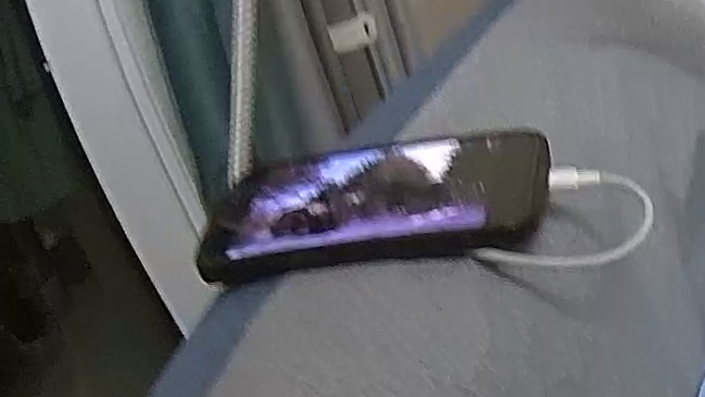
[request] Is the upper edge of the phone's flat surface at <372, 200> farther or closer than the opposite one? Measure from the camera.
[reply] Farther.
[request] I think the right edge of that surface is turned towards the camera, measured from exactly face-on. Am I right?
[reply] Yes.
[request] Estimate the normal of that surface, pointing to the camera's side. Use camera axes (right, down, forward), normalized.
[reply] (-0.26, -0.81, -0.52)
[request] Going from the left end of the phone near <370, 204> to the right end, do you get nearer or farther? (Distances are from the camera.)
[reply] Nearer.
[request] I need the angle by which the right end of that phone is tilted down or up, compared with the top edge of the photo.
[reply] Up by 8°.
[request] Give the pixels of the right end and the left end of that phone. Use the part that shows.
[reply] <552, 183> and <193, 236>
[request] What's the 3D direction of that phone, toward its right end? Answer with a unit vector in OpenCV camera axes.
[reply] (0.95, -0.11, -0.30)
